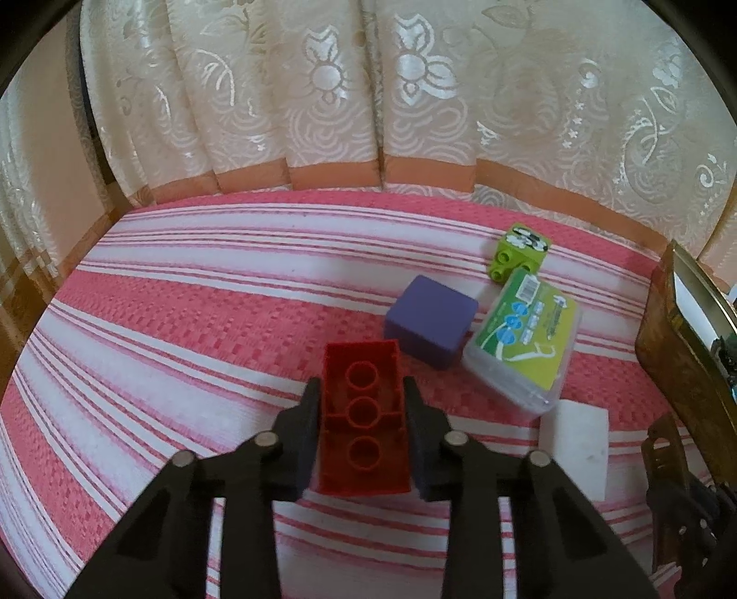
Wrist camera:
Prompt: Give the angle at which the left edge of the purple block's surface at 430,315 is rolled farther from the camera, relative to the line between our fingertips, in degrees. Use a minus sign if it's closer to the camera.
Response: 2

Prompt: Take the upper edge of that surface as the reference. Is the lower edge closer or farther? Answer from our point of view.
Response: closer

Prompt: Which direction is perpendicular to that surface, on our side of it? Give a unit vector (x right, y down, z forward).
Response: [-0.01, -0.66, -0.75]

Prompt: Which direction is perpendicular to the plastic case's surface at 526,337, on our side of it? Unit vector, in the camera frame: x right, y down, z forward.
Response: [-0.02, -0.67, -0.75]

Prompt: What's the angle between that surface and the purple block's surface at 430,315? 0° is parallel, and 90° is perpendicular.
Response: 1 deg

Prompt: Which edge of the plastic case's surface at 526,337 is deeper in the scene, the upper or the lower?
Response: the upper edge

